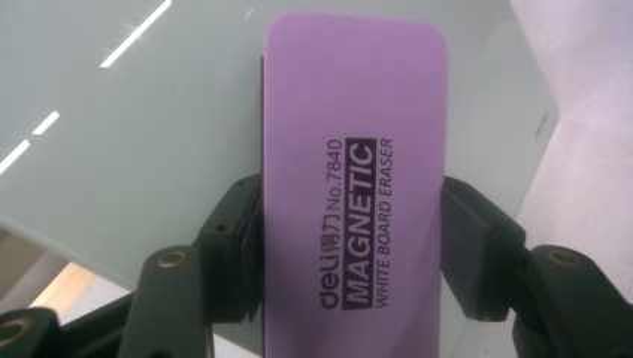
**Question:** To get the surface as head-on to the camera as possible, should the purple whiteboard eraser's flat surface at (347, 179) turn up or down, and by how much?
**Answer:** Turn it 1 deg up

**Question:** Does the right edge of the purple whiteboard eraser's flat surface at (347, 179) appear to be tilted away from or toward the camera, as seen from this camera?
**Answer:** Away from the camera

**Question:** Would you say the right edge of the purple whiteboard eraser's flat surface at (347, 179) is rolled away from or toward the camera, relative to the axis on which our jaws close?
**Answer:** Away from the camera

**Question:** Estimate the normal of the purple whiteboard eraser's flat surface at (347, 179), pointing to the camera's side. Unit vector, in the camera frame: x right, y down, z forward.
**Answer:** x=0.14, y=0.01, z=-0.99

